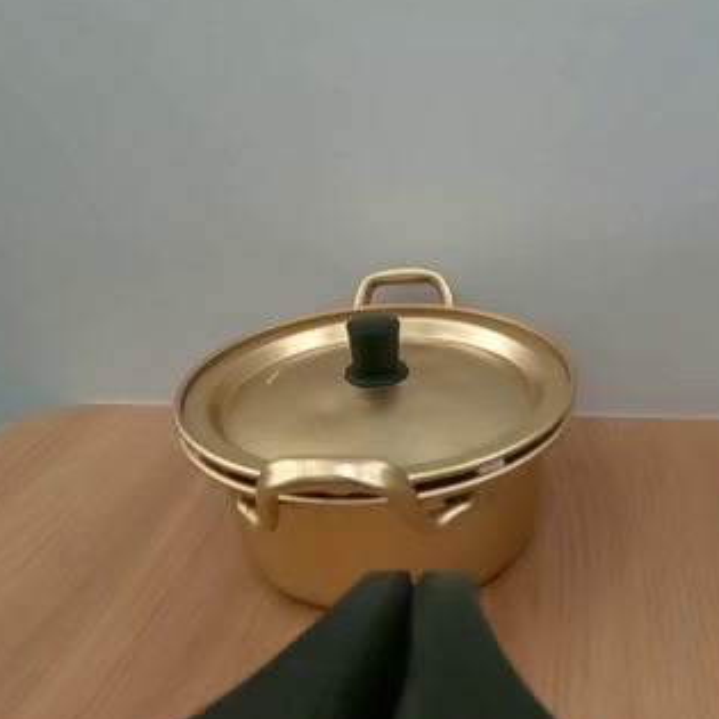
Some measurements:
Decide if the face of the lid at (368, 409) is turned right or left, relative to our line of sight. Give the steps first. Normal (right, down, forward): (-0.09, -0.92, -0.38)
Result: Left.
